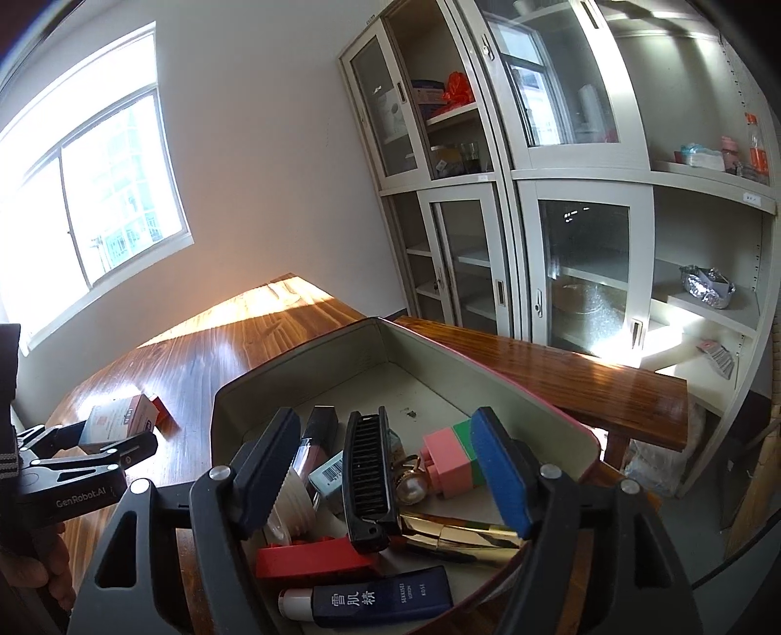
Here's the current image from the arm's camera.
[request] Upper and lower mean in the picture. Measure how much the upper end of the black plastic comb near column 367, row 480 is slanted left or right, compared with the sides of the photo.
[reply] Left by 5°.
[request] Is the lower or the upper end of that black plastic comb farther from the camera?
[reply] Upper.
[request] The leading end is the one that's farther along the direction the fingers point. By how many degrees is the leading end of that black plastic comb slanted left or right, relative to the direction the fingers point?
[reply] Left by 6°.
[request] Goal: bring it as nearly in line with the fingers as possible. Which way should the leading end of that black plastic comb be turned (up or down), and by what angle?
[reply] Turn it down by 8°.
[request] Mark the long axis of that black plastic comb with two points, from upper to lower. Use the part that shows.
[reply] column 362, row 407 and column 374, row 552
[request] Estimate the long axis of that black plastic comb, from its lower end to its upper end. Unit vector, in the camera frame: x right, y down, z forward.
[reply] (-0.12, -0.34, 0.93)
